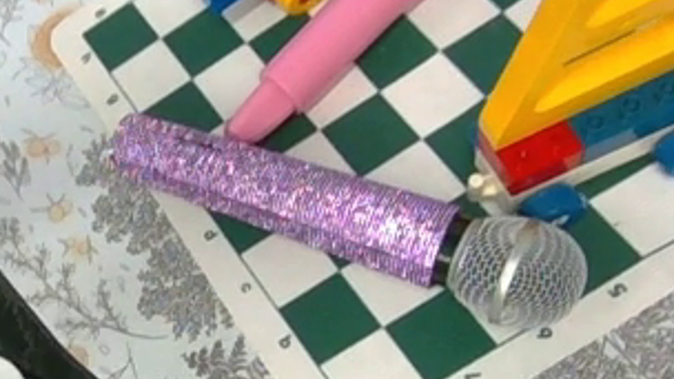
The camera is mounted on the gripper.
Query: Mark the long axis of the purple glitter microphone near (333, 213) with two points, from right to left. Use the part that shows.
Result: (580, 297) and (114, 138)
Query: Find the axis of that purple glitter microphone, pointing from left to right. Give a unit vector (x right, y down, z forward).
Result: x=0.90, y=0.32, z=-0.29
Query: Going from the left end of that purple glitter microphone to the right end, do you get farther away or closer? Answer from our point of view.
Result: closer
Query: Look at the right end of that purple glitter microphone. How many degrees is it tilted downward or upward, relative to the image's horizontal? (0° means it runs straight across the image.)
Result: down by 19 deg
